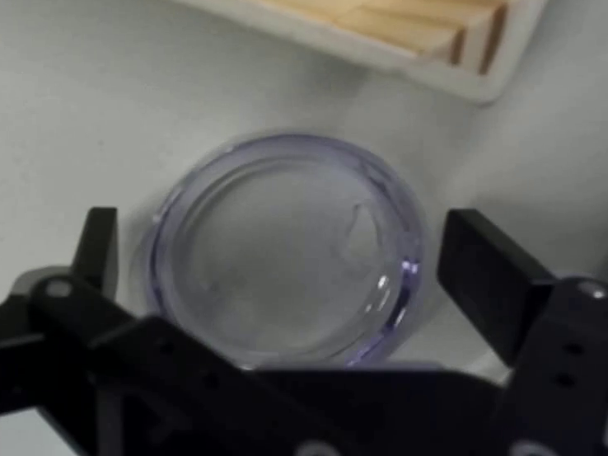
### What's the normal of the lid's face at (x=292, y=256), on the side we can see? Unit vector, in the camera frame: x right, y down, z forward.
(0.24, 0.37, -0.90)

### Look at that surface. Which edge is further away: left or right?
the right edge

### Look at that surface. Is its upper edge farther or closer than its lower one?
closer

